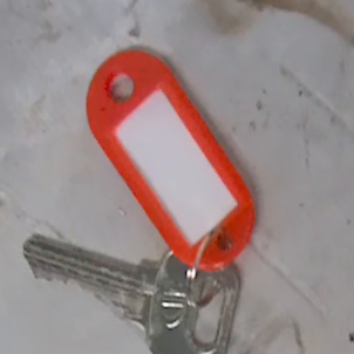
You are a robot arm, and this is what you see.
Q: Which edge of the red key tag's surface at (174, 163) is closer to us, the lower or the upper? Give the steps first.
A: Normal (right, down, forward): (-0.30, -0.32, -0.90)
Result: lower
